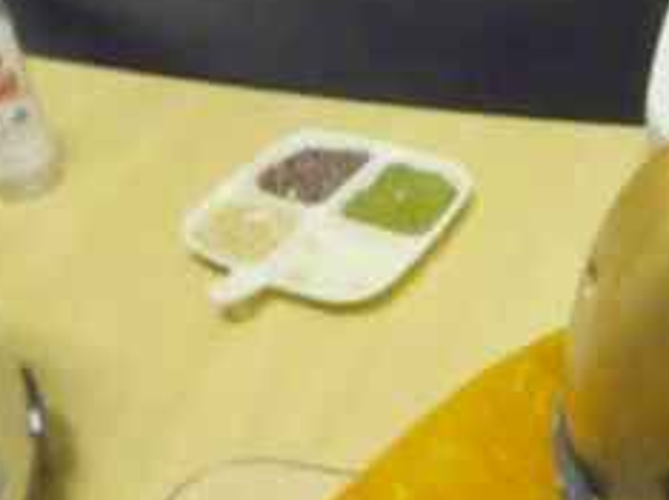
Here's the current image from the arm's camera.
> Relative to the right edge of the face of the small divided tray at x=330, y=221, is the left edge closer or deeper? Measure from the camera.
deeper
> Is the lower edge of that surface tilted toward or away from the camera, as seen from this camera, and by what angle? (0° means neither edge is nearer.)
50° toward
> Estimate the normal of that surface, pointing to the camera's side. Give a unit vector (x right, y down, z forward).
x=-0.19, y=-0.73, z=-0.66
